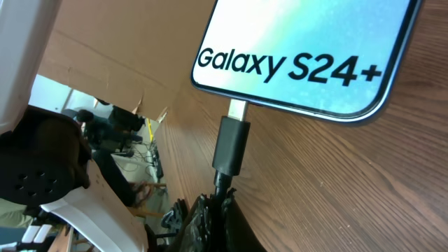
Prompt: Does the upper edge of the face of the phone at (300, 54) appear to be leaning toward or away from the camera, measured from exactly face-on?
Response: Away

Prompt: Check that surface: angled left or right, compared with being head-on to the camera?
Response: Left

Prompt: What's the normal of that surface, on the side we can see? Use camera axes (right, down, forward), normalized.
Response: x=-0.57, y=-0.25, z=-0.78

